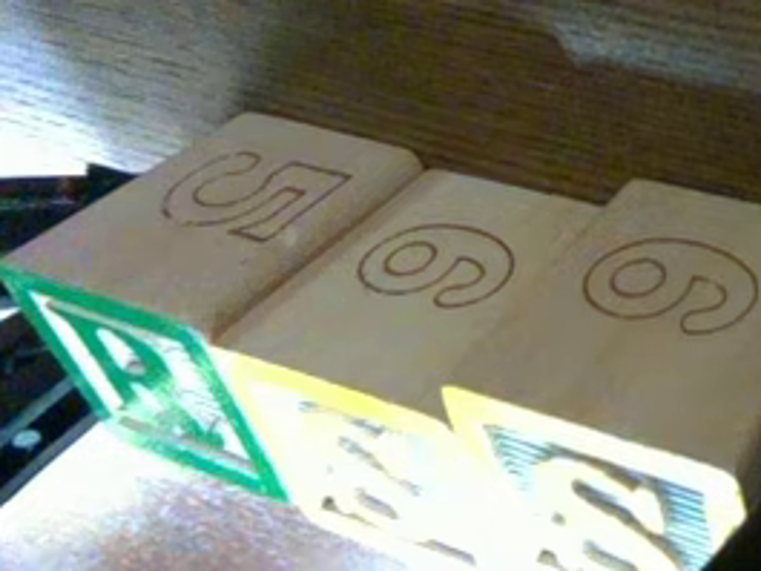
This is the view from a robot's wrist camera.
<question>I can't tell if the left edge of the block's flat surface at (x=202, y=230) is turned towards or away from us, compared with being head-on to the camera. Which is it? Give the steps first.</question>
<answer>Normal (right, down, forward): (-0.38, -0.65, -0.66)
Result: Away from us.</answer>
